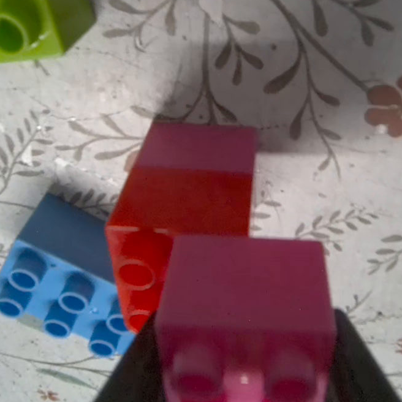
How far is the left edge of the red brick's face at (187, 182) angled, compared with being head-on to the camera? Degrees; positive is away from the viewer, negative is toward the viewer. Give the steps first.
Normal (right, down, forward): (-0.03, -0.63, -0.77)
Result: 4
